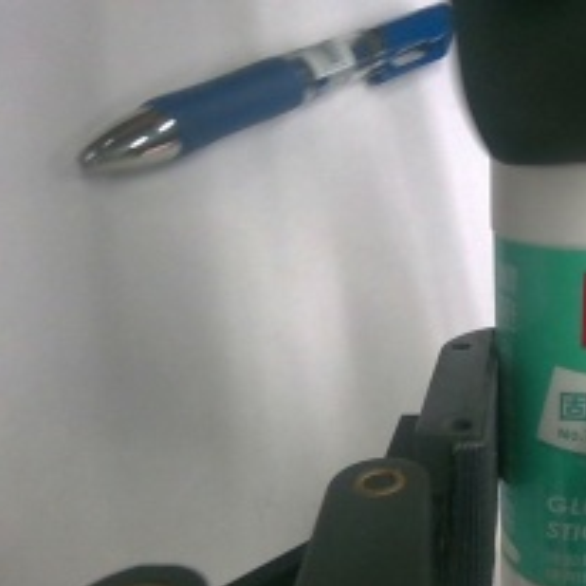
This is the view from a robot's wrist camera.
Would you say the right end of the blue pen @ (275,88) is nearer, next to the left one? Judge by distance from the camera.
no

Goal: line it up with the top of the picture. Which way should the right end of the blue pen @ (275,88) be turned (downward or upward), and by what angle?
turn it 20 deg downward

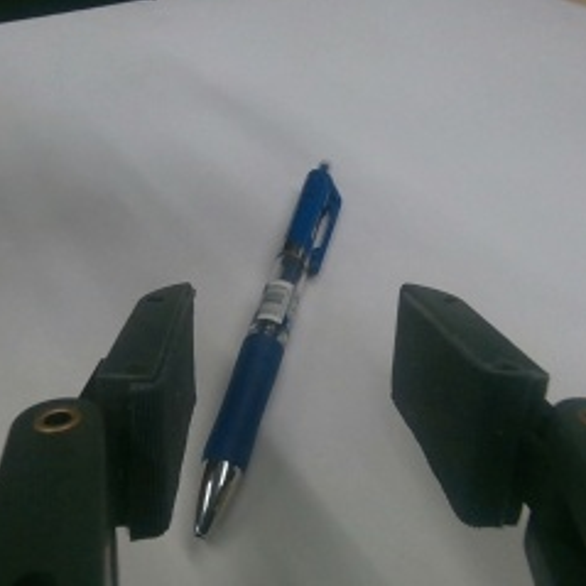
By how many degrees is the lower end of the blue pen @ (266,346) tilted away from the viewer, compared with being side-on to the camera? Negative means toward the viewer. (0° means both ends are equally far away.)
-43

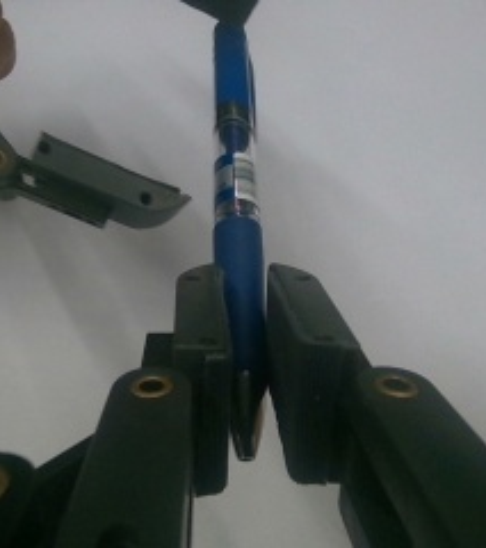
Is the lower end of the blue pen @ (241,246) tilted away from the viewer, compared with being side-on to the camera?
no

